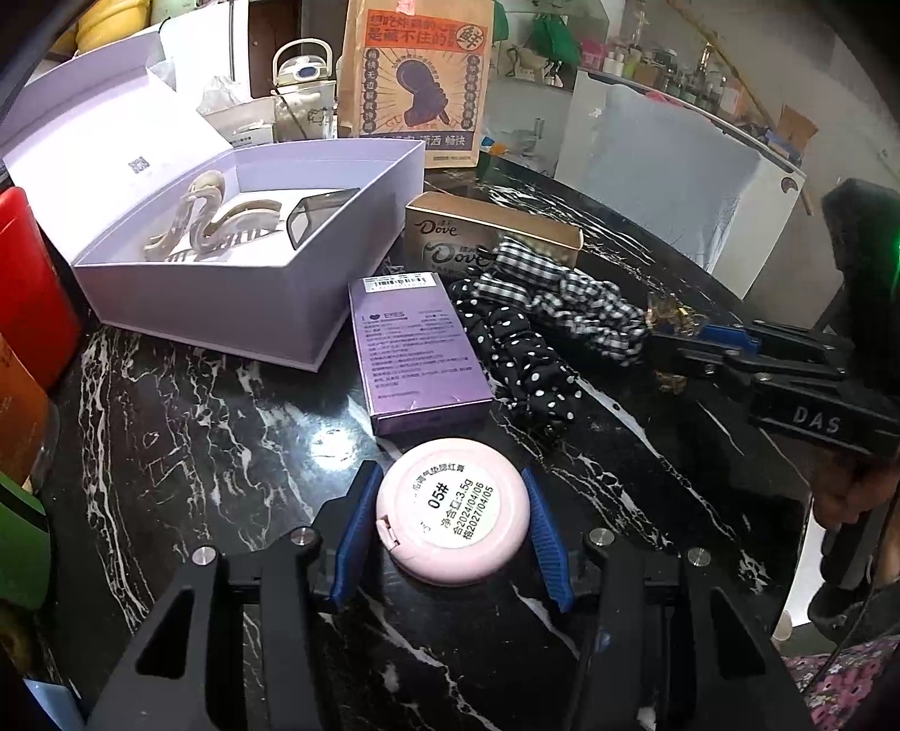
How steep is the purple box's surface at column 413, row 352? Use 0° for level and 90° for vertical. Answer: 4 degrees
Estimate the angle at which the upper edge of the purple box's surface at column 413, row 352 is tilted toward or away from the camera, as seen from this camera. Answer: 43 degrees away from the camera
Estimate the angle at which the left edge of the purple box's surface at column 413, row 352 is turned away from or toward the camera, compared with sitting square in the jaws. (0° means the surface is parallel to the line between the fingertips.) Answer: 7 degrees toward the camera
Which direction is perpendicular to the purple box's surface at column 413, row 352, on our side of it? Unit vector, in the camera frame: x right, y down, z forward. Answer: (0.14, -0.66, -0.74)
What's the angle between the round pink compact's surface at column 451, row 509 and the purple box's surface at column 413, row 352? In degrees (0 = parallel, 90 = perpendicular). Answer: 5 degrees
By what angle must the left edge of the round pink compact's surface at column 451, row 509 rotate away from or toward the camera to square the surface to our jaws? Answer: turn it 2 degrees away from the camera
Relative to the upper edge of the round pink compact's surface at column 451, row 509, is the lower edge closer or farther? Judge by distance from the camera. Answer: closer
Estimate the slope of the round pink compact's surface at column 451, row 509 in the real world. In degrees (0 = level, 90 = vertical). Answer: 2 degrees
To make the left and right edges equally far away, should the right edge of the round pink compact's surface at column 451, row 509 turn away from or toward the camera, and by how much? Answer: turn it 3 degrees toward the camera
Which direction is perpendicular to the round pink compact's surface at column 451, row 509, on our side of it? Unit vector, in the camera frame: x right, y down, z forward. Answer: (0.05, -0.65, -0.76)
